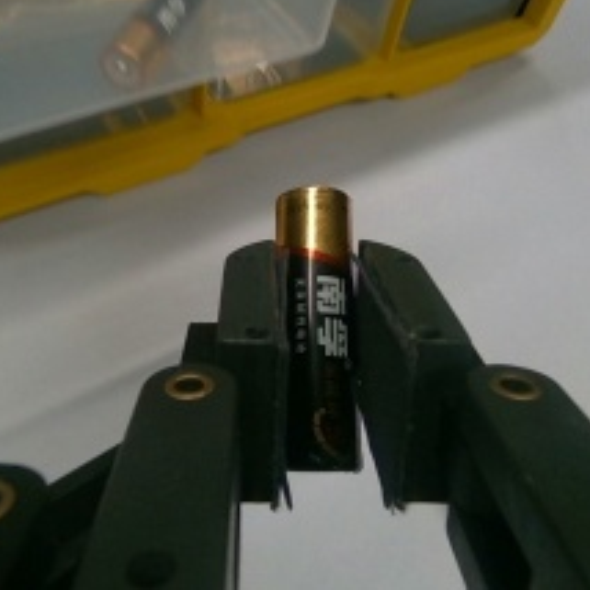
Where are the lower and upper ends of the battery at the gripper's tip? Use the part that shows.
x=325, y=470 and x=310, y=188
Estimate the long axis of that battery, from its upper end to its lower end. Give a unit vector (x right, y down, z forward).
(0.04, 0.98, -0.18)
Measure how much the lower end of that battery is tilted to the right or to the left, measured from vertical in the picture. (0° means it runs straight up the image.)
3 degrees right
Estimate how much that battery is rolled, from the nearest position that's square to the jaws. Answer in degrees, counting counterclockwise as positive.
2
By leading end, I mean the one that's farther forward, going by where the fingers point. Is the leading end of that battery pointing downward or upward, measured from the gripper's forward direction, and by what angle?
58 degrees up
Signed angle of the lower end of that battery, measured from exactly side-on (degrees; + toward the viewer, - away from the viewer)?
8
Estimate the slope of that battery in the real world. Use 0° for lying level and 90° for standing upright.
21 degrees
